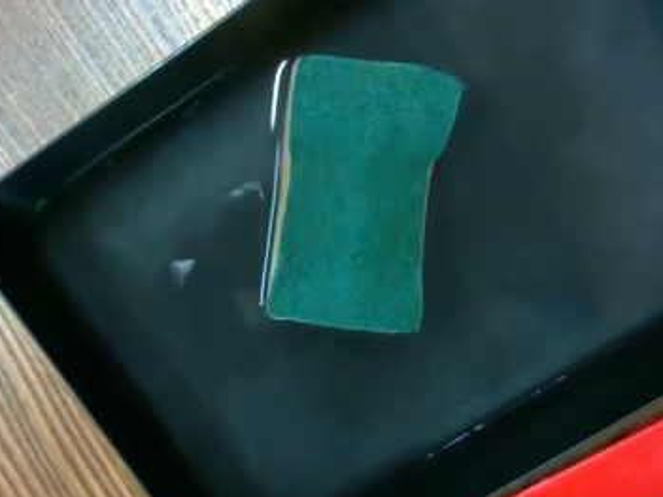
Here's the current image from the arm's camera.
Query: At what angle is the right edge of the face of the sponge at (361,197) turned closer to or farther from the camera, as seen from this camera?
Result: 6 degrees farther.
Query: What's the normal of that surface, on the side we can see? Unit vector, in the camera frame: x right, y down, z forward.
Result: x=0.05, y=0.06, z=-1.00
